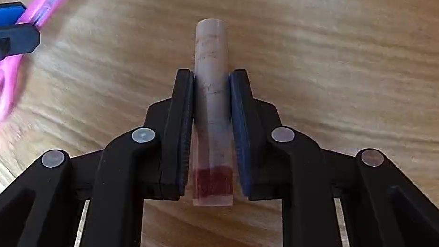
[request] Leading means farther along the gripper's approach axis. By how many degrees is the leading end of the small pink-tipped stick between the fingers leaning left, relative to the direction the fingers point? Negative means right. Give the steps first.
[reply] Ends: upper <210, 19>; lower <215, 205>
Axis, lower to upper (right, down, forward): [-0.03, -0.96, 0.28]
Fingers: [-0.04, -0.61, 0.79]
Result: 1
